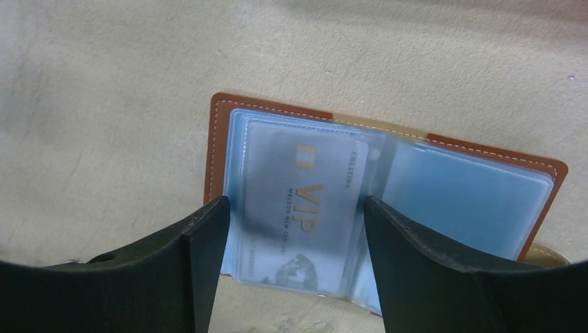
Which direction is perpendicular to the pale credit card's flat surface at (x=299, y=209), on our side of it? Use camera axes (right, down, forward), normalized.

[-0.11, 0.32, -0.94]

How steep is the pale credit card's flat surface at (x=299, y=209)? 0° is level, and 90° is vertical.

2°

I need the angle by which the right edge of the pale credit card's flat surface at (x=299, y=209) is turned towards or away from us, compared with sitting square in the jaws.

5° towards us

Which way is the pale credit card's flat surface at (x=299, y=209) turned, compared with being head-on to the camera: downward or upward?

downward

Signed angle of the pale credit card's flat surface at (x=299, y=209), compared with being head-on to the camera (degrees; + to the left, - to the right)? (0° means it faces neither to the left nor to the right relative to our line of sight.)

6

